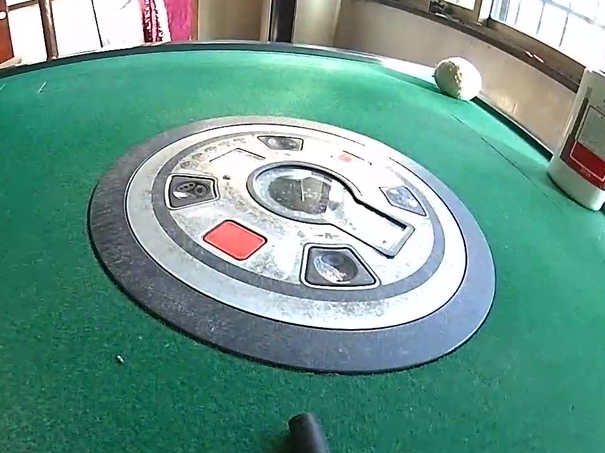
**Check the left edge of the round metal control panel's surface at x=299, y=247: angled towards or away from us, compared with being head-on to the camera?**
Towards

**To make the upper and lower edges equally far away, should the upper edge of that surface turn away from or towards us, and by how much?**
Turn it towards us by 51 degrees

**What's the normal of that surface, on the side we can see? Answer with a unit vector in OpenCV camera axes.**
[0.17, -0.79, -0.58]

